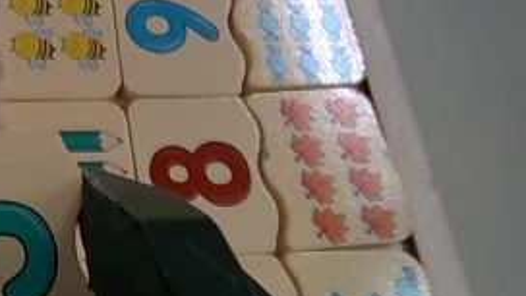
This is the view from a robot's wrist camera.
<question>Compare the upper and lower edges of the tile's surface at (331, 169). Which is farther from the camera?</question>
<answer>The upper edge.</answer>
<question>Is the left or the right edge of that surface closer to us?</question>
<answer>The left edge.</answer>
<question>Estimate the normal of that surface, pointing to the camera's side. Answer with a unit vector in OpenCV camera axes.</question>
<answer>[0.41, -0.39, -0.82]</answer>
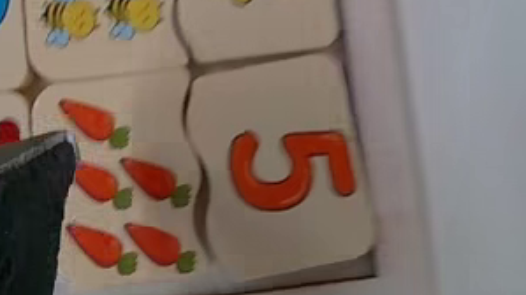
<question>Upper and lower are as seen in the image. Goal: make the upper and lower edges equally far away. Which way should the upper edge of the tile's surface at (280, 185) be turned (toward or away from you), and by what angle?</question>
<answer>Turn it away from me by 3°.</answer>
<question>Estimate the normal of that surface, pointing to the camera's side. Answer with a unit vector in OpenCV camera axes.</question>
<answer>[0.08, 0.00, -1.00]</answer>
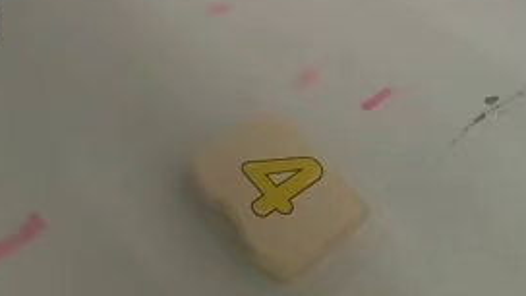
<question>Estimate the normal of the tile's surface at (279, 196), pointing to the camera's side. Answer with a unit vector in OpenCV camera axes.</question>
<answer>[0.10, -0.62, -0.78]</answer>
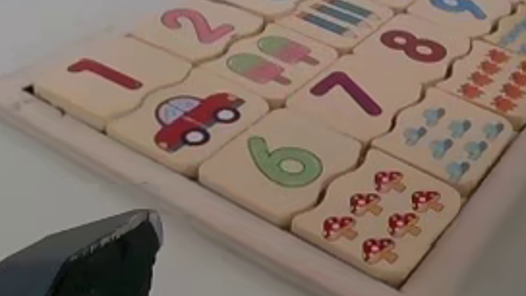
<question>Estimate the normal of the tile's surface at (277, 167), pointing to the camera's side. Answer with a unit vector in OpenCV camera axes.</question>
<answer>[0.07, -0.78, -0.62]</answer>
